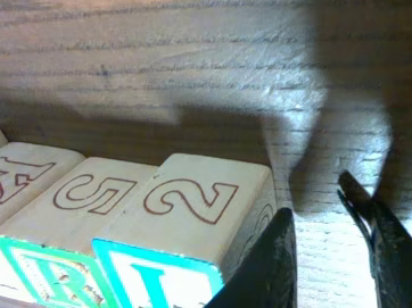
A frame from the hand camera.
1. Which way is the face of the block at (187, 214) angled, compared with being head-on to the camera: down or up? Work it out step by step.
Normal (right, down, forward): (-0.14, -0.78, -0.61)
Result: up
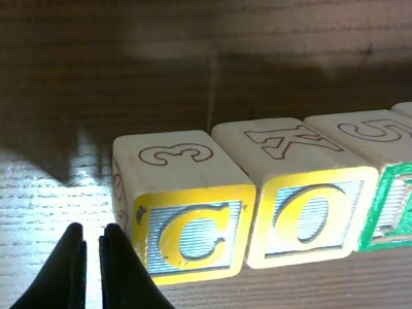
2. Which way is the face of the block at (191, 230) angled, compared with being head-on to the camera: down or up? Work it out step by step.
Normal (right, down, forward): (0.39, 0.45, -0.81)
Result: down
